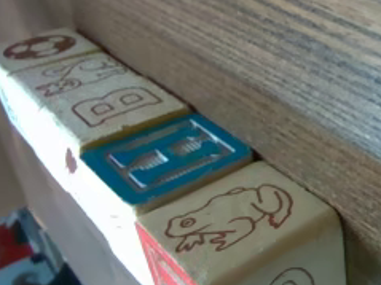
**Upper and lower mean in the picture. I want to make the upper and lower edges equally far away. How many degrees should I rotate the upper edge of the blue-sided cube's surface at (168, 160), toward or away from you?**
Turn it toward me by 58°

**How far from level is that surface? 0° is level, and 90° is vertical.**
89°

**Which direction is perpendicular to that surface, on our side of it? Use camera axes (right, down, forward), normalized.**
(-0.20, -0.84, -0.50)

